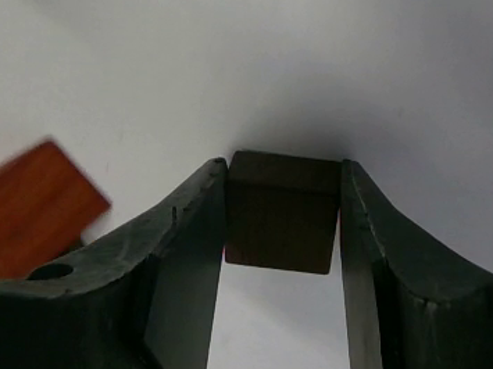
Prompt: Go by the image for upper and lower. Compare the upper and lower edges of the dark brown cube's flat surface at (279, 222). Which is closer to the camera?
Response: The upper edge

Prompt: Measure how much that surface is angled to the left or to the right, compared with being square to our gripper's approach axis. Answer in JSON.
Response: {"direction": "left", "degrees": 4}

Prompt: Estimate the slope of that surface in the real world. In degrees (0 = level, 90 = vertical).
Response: 4°

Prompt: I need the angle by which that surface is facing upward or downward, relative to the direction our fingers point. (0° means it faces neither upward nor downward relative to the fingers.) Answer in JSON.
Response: {"direction": "up", "degrees": 19}

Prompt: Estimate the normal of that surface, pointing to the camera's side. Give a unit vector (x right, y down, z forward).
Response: (-0.16, 0.63, -0.76)

